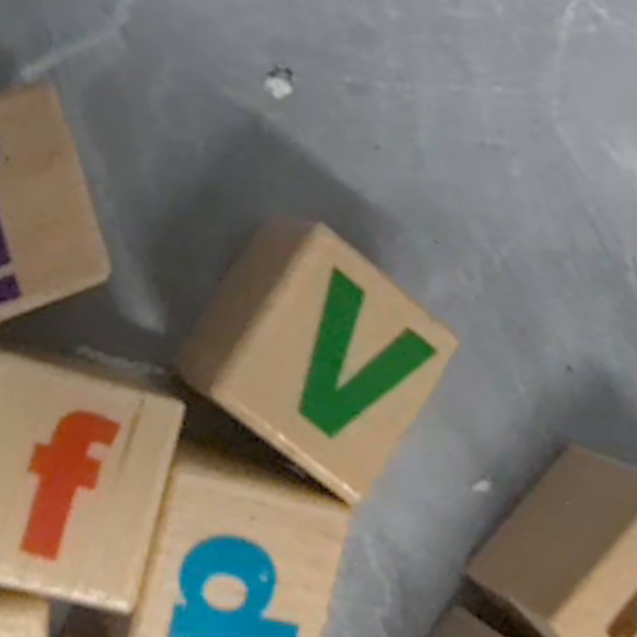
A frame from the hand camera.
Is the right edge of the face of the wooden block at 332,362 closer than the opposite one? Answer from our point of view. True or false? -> false
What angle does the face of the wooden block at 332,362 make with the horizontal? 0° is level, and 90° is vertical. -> 1°
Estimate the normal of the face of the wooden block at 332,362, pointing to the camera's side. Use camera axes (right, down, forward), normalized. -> [0.34, 0.11, -0.93]
